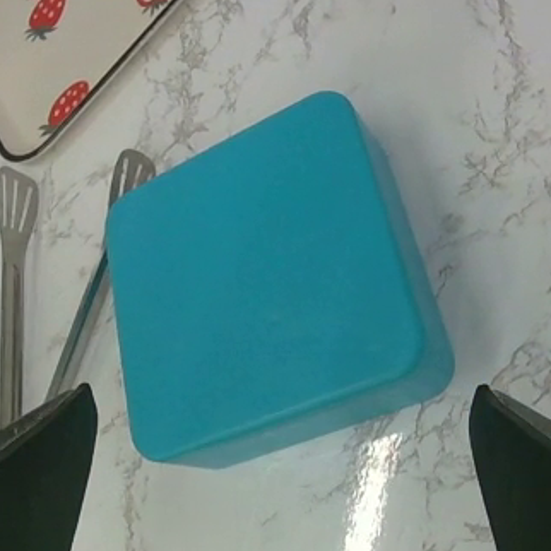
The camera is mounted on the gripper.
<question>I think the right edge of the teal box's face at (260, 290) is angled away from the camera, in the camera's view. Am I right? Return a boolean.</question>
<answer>false</answer>
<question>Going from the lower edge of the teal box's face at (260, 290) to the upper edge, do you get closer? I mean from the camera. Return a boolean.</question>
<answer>false</answer>
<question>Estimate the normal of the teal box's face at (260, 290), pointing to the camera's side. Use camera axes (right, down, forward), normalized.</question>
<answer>x=-0.45, y=-0.31, z=-0.84</answer>
